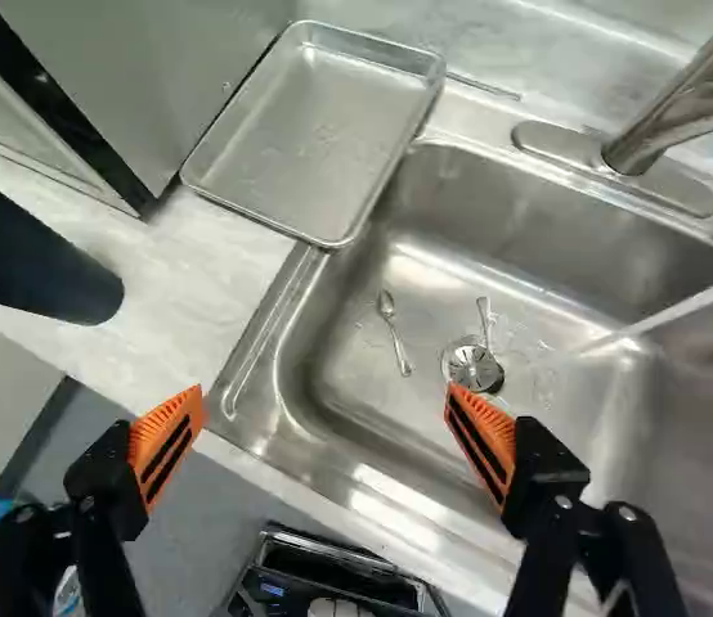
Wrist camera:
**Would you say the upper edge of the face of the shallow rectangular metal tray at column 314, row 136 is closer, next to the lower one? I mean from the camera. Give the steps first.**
Normal (right, down, forward): (0.02, -0.32, -0.95)
Result: no

